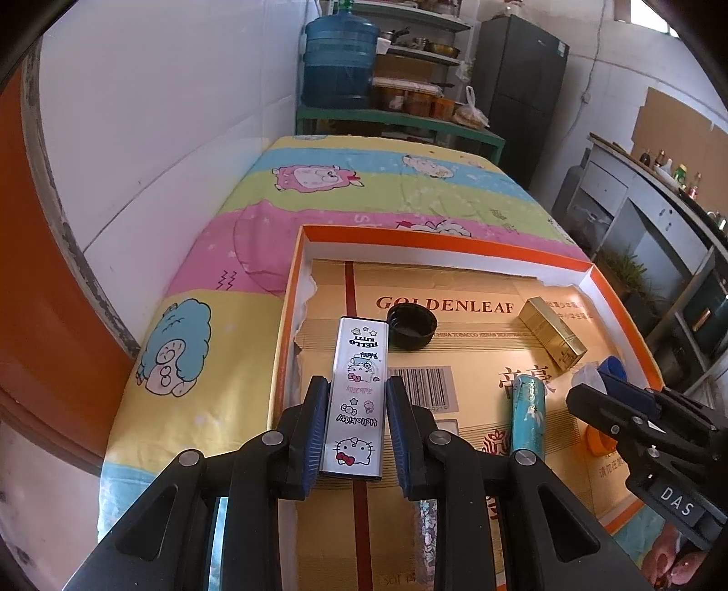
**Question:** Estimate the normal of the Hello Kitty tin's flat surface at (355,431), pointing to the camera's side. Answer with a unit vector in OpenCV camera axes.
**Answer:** x=0.08, y=-0.62, z=-0.78

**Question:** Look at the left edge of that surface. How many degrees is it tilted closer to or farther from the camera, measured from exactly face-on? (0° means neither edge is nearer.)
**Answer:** 3 degrees closer

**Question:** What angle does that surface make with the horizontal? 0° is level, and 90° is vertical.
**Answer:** 7 degrees

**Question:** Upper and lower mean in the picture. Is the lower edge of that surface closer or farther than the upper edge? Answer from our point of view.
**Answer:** closer

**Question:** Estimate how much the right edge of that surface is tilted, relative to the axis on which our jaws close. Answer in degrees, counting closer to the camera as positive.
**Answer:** -3

